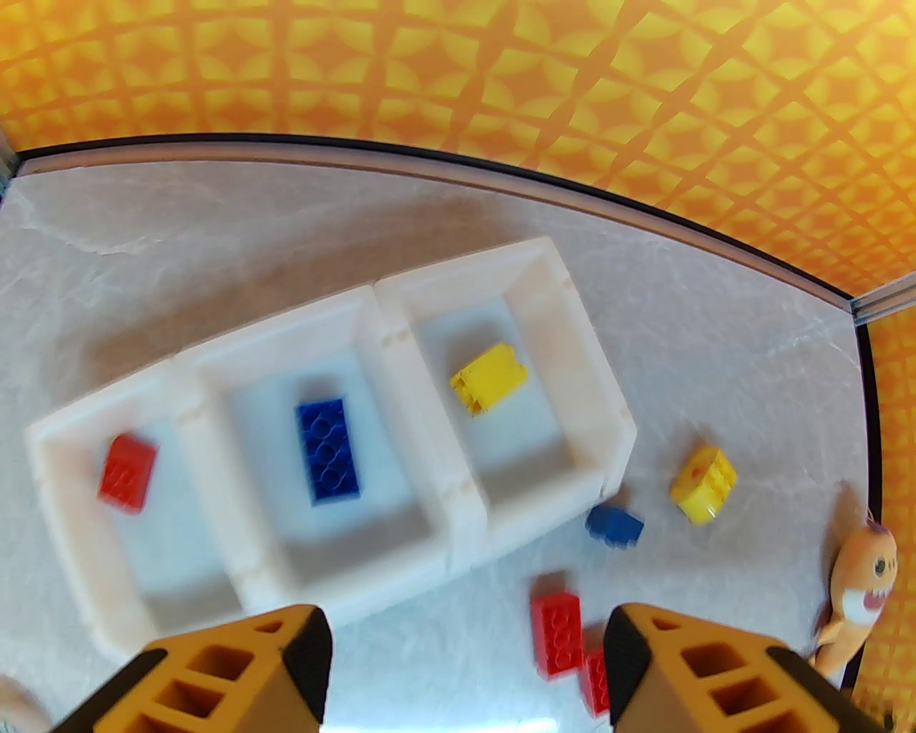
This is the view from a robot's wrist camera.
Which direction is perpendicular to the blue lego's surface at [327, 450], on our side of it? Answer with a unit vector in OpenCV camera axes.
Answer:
x=0.16, y=-0.18, z=-0.97
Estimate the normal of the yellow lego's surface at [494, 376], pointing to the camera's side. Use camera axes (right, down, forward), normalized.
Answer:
x=0.28, y=-0.28, z=-0.92
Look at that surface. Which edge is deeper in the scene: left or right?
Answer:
Right
